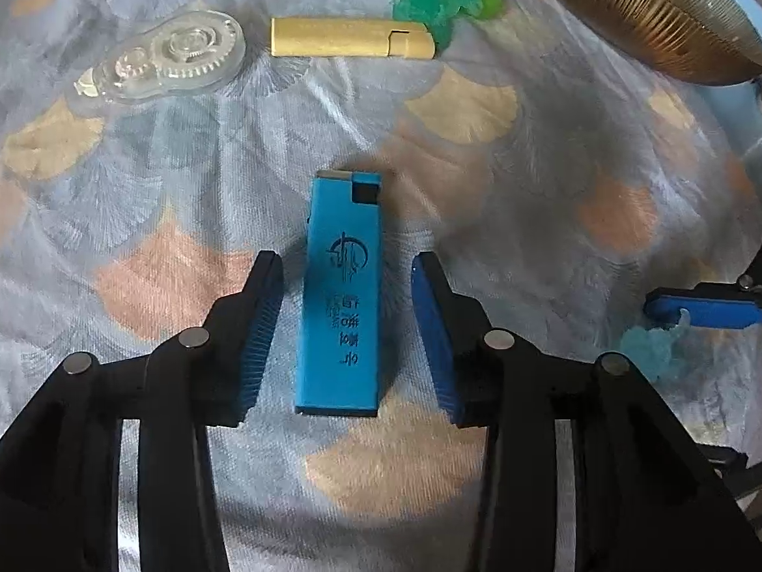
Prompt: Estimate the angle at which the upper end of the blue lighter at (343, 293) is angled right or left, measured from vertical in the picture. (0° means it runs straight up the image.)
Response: 3 degrees right

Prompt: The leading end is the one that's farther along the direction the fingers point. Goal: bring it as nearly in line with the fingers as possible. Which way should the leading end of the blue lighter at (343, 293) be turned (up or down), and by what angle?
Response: Turn it 39 degrees down

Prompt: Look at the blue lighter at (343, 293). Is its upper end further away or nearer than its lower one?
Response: Further away

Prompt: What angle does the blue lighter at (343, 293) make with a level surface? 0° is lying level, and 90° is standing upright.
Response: 2 degrees

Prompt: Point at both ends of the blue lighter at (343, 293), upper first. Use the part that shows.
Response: (349, 171) and (337, 415)

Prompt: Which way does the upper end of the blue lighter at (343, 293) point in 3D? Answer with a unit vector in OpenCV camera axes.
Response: x=0.00, y=-0.95, z=0.31

